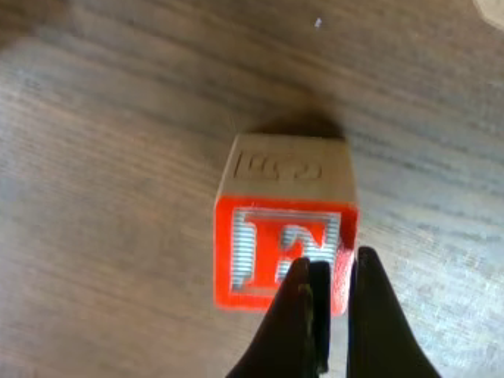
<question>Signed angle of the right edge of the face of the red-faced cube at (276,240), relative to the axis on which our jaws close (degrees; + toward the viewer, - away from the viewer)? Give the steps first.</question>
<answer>Normal (right, down, forward): (-0.13, 0.42, -0.90)
Line between the fingertips: (0.99, 0.02, -0.14)
Result: 0</answer>
